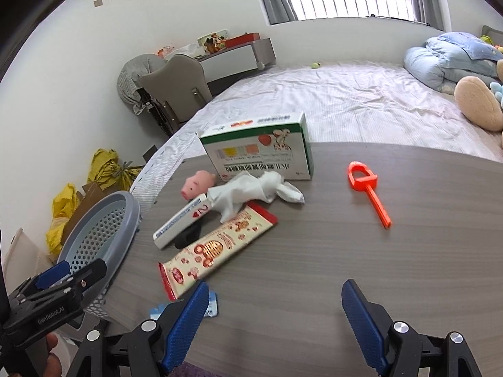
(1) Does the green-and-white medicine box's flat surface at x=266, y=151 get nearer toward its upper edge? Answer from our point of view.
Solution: Yes
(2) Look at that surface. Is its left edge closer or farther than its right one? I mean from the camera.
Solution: Farther
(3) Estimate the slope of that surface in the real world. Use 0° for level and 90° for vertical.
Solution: 89 degrees
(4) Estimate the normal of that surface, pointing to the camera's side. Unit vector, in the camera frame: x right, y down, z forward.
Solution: [-0.31, 0.68, -0.66]
